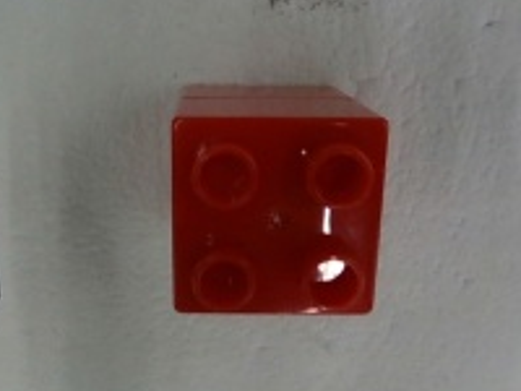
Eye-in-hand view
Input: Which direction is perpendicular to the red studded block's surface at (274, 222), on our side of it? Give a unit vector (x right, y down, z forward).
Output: (0.09, 0.31, -0.95)
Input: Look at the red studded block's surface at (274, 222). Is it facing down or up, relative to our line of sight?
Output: Down
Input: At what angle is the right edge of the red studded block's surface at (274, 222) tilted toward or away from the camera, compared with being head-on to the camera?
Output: 7 degrees away from the camera
